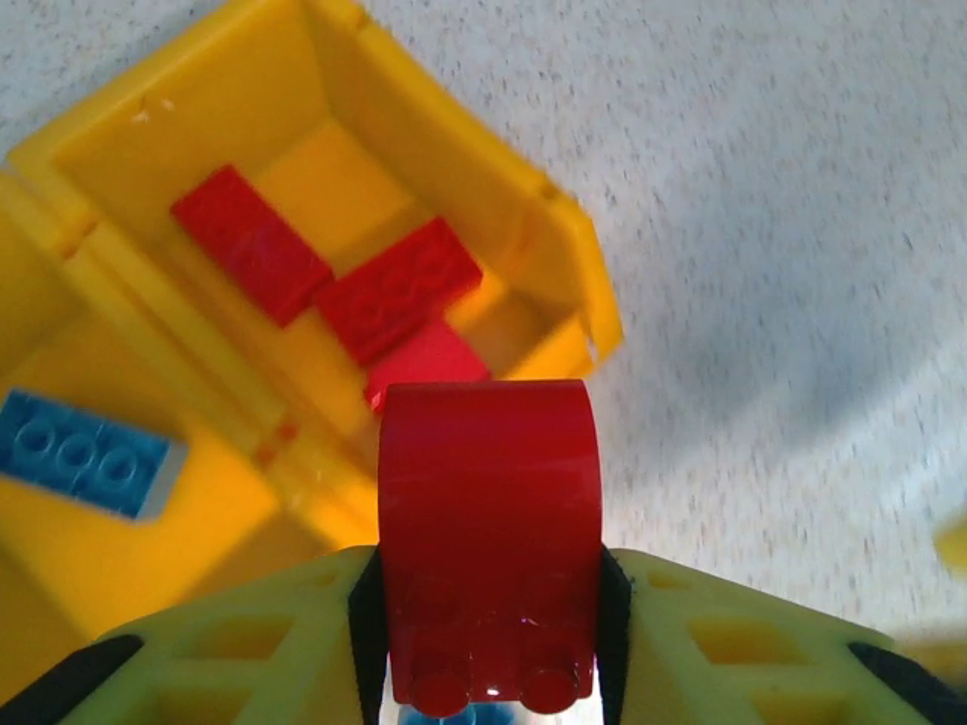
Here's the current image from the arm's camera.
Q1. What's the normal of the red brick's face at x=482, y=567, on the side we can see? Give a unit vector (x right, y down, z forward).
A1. x=0.04, y=0.17, z=-0.99

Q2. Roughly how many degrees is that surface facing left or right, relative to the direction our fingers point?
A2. Right by 4°

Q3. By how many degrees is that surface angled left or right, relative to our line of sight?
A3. Right by 3°

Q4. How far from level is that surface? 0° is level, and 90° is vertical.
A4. 20°

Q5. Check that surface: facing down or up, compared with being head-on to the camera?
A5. Down

